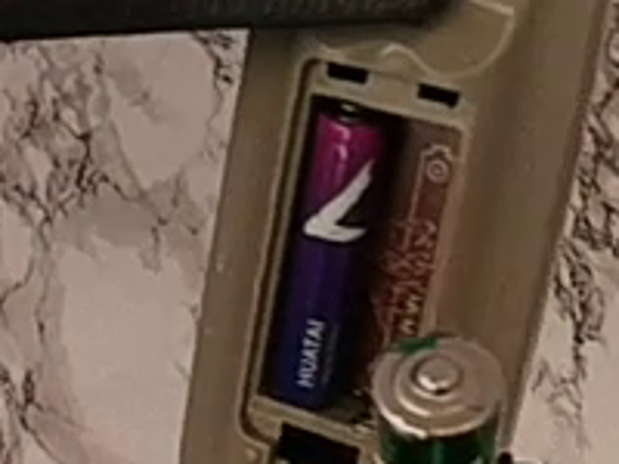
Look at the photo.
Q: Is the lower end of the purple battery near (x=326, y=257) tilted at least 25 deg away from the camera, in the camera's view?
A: no
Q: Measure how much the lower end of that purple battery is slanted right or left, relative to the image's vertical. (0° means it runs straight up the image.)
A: 11 deg left
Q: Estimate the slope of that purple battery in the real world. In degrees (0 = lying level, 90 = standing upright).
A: 39 deg
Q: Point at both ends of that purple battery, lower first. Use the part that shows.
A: (x=297, y=406) and (x=355, y=108)
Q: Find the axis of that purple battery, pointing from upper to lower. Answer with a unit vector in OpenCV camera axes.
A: [-0.18, 0.95, 0.26]
